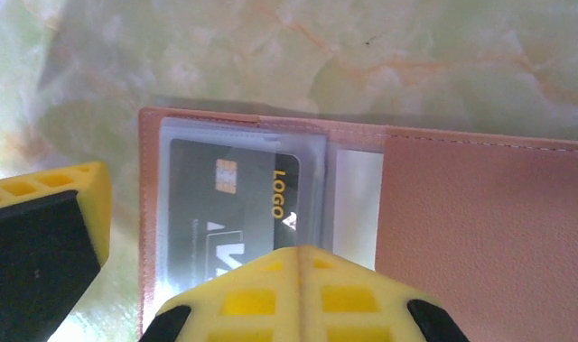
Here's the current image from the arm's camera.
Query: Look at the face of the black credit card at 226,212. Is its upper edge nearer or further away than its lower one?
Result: Nearer.
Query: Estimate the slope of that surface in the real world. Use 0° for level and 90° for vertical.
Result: 2°.
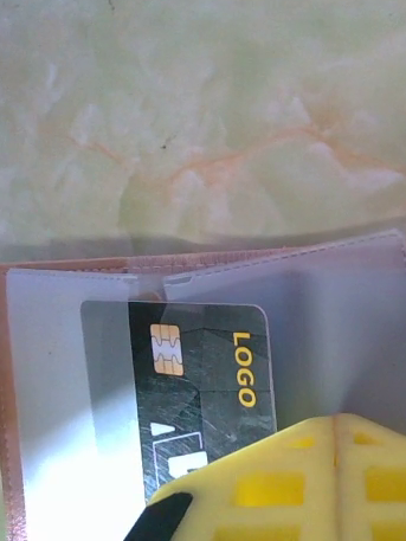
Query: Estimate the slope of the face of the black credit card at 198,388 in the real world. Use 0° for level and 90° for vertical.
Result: 3°.
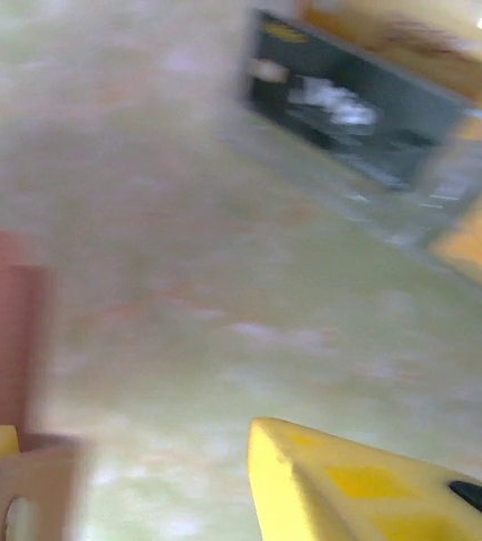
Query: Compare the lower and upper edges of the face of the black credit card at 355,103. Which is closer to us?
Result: Upper.
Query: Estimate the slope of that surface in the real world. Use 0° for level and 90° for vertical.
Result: 77°.
